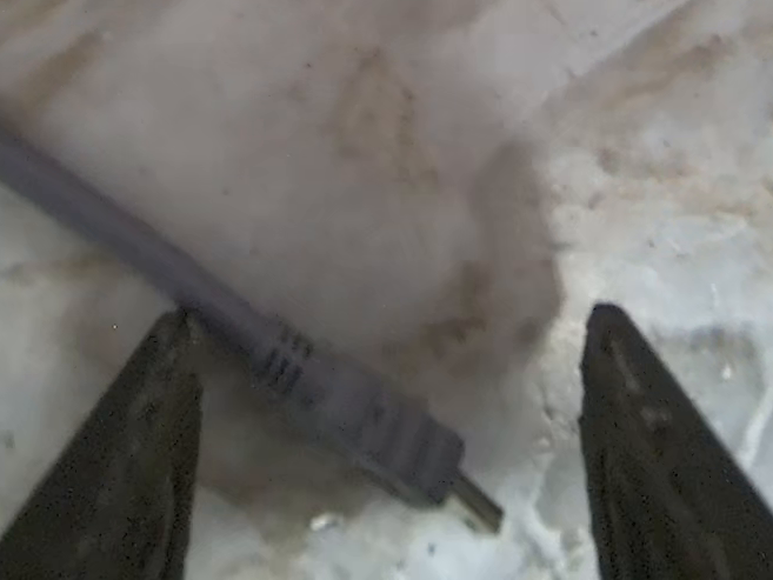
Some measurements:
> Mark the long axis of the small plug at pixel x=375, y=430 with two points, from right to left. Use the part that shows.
x=502, y=520 and x=260, y=347
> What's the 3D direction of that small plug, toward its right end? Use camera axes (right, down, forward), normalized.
x=0.78, y=0.49, z=0.39
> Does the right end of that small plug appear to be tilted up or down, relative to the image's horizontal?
Down.
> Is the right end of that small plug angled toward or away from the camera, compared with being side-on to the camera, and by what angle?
Away by 27 degrees.
